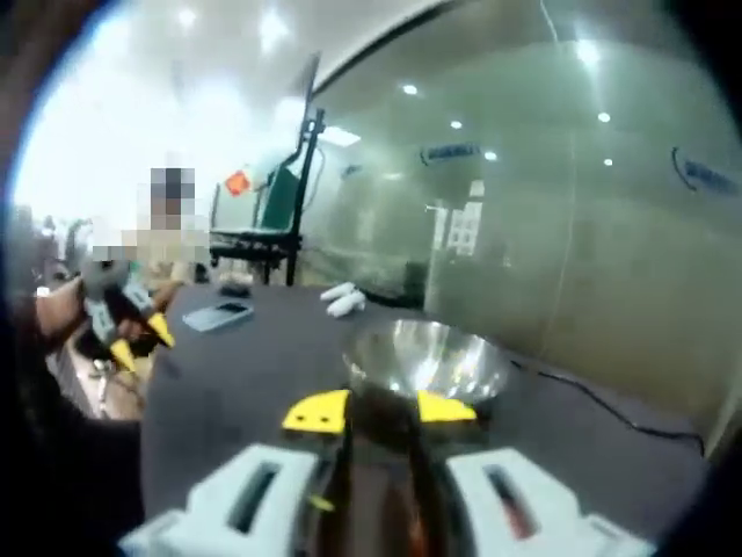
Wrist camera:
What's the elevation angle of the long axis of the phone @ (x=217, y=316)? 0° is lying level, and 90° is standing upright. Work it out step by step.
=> Ends: right (x=253, y=308); left (x=183, y=324)
Axis, left to right (right, down, forward): [0.45, -0.09, 0.89]
Up: [0.15, -0.97, -0.18]
Result: 0 degrees.
